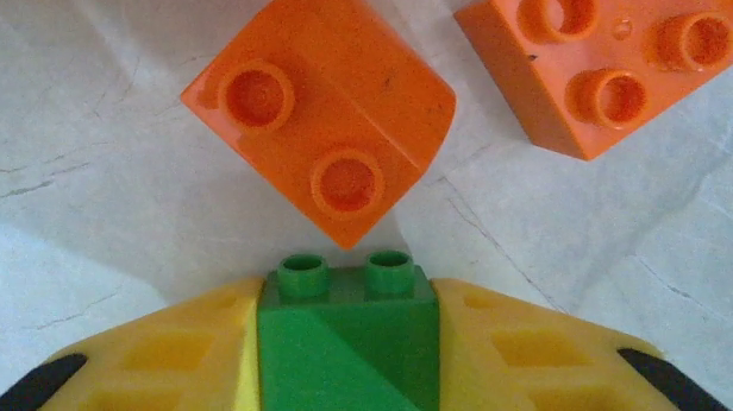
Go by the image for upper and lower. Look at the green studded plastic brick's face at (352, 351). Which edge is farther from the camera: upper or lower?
The lower edge.
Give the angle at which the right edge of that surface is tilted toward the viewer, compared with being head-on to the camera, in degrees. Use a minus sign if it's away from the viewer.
-4
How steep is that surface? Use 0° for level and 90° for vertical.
4°.
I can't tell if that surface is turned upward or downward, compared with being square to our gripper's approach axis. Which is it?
Upward.
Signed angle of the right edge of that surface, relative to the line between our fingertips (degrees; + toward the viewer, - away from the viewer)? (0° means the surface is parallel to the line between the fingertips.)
-3
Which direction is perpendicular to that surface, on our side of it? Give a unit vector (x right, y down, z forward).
[0.09, 0.20, -0.97]
